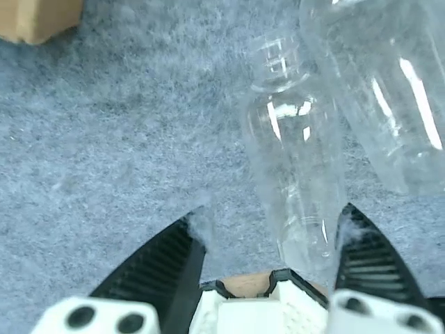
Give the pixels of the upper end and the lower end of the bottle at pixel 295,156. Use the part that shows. 276,31 and 314,282
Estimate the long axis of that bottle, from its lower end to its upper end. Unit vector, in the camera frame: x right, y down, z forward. x=-0.24, y=-0.82, z=-0.51
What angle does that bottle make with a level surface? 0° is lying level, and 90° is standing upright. 0°.
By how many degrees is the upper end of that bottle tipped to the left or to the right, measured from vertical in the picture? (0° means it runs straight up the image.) 9° to the left.
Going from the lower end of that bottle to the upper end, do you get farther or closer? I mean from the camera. Closer.
